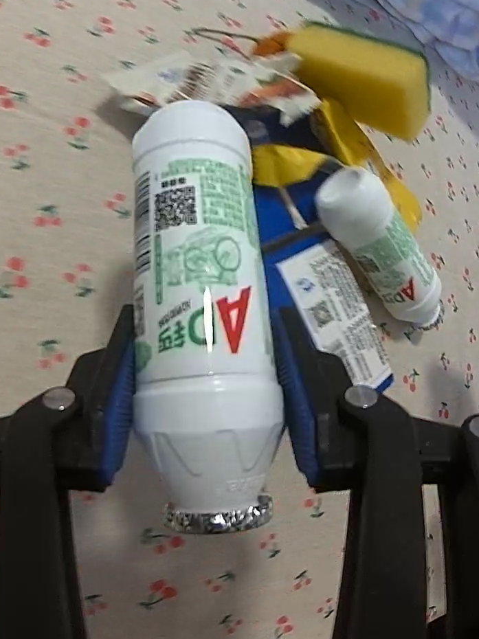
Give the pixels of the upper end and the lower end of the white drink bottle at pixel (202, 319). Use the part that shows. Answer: (185, 100) and (221, 533)
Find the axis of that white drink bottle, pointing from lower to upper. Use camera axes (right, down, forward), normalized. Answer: (-0.11, -0.97, 0.21)
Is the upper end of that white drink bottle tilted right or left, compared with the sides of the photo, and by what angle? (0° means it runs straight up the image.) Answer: 5 degrees left
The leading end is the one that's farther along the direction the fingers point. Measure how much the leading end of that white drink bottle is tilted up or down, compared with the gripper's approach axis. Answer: 48 degrees up
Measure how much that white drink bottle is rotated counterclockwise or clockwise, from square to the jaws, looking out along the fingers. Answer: 7 degrees counterclockwise
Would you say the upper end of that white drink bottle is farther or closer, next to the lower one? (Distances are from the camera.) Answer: farther
